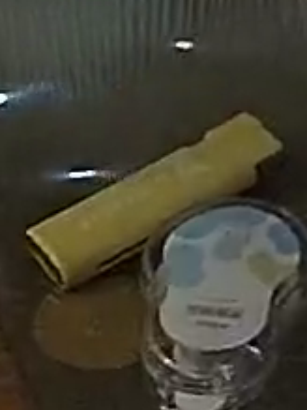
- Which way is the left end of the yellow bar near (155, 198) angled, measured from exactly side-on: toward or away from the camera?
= toward
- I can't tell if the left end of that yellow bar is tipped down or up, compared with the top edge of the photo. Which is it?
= down
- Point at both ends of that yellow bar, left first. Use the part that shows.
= (37, 266) and (272, 128)
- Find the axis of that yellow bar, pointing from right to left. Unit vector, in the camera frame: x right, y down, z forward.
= (-0.81, 0.46, -0.36)
